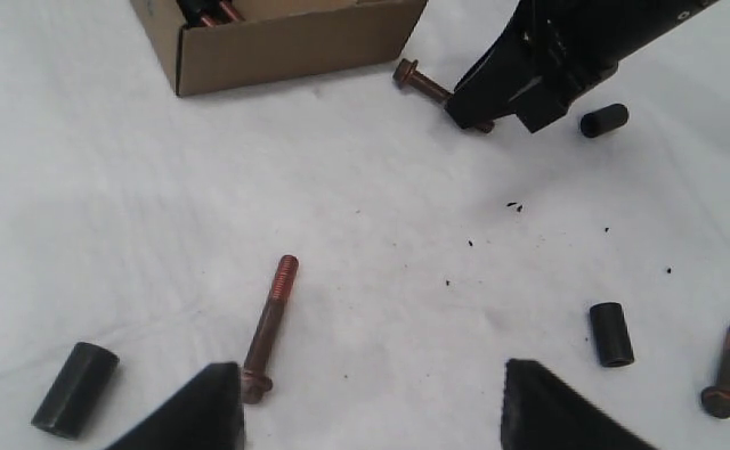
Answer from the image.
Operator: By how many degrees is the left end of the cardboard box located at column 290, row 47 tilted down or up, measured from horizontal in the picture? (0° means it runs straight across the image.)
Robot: 7 degrees down.
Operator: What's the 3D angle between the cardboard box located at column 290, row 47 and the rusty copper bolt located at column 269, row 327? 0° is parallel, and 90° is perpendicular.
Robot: 49 degrees.
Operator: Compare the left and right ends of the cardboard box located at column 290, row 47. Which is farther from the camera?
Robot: The right end.
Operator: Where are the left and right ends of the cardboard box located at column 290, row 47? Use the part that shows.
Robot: column 146, row 64 and column 428, row 30
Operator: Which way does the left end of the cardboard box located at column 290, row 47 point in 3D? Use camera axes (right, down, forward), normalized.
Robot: [-0.81, 0.27, -0.51]
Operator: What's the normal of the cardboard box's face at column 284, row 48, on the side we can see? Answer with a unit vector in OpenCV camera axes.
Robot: [0.46, 0.84, -0.28]
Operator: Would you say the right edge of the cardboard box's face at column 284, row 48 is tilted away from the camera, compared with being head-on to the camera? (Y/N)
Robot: Y
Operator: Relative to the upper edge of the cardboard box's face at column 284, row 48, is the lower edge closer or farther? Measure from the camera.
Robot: Farther.
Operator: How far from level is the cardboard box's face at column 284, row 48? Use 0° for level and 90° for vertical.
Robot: 89 degrees.
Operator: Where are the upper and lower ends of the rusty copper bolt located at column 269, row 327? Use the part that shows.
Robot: column 290, row 255 and column 245, row 403
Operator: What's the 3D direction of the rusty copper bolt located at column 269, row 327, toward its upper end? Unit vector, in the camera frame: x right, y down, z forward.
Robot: [0.16, -0.76, 0.63]
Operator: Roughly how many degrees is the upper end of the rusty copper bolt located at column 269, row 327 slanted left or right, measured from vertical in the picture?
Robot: 17 degrees right.
